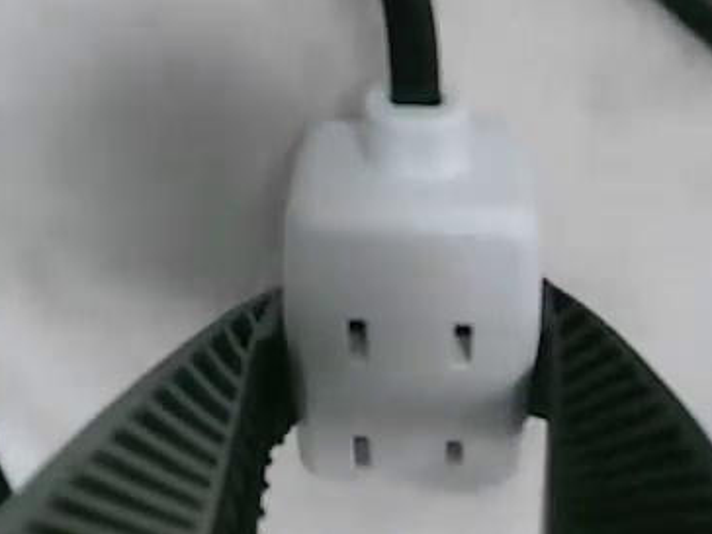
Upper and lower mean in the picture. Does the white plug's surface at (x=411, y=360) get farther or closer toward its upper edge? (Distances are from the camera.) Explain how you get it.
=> Normal (right, down, forward): (-0.09, 0.58, -0.81)
Result: Closer
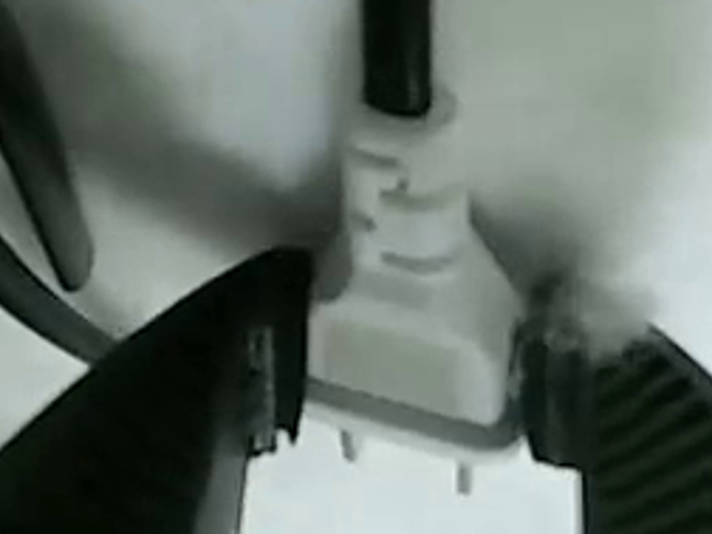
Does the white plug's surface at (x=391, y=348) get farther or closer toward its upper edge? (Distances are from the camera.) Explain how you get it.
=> Normal (right, down, forward): (-0.22, 0.74, -0.64)
Result: Closer
